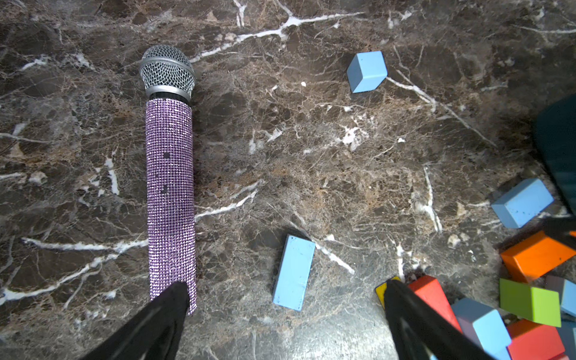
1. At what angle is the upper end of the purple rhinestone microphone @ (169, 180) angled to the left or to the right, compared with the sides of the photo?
left by 1°
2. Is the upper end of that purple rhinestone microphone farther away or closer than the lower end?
farther away
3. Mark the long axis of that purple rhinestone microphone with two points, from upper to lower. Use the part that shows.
(166, 44) and (171, 319)
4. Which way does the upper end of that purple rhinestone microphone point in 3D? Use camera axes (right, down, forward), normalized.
[-0.10, -0.99, 0.11]
